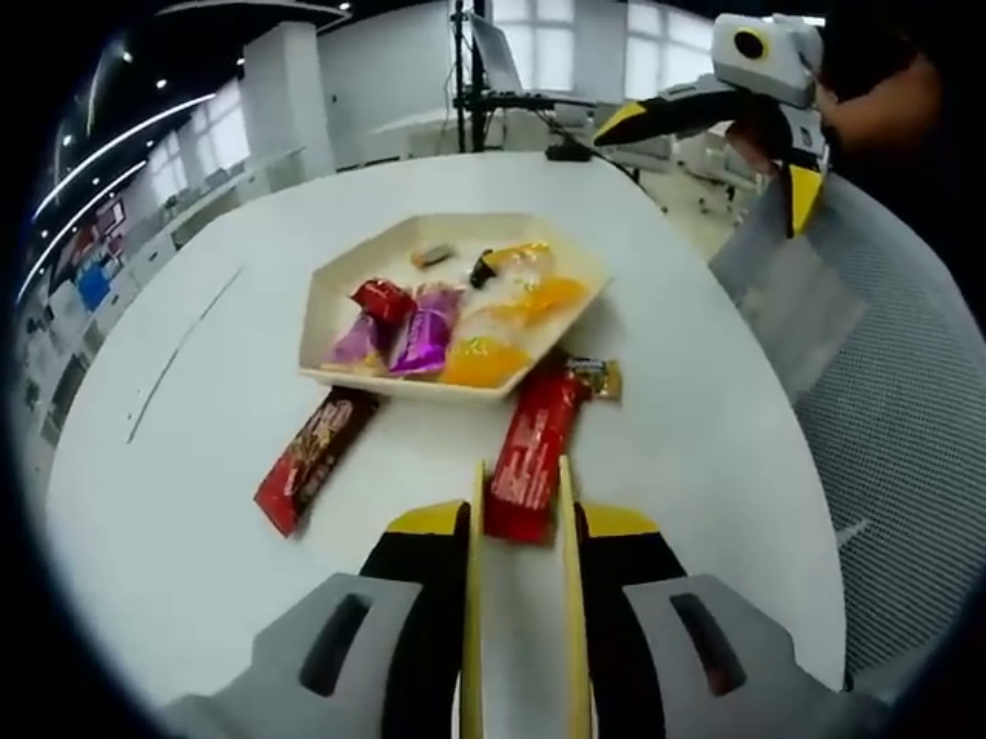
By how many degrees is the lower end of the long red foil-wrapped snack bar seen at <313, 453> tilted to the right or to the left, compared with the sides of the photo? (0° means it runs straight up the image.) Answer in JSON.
{"direction": "left", "degrees": 34}
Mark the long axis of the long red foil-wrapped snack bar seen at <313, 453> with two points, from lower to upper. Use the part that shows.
<269, 523> and <363, 384>
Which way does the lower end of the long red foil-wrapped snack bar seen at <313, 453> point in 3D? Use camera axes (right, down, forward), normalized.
(-0.44, 0.72, -0.54)
